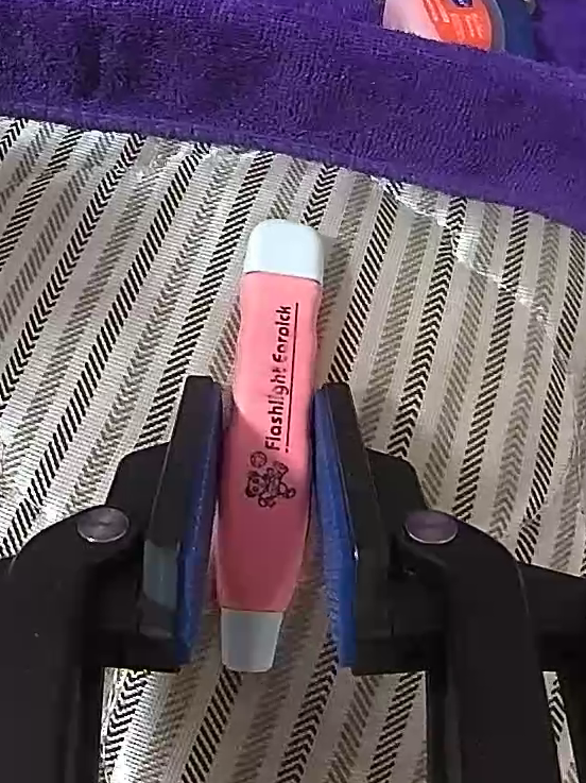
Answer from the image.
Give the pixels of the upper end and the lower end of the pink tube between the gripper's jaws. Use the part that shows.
(283,220) and (250,672)
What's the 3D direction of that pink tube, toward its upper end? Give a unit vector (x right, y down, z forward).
[0.06, -0.98, 0.21]
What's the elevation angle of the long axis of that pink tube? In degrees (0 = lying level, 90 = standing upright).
5°.
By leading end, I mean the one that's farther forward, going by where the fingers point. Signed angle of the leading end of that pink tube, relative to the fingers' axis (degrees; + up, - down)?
49
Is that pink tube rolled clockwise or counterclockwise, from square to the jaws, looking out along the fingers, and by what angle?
Clockwise by 5°.
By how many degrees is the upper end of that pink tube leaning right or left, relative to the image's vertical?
Right by 4°.
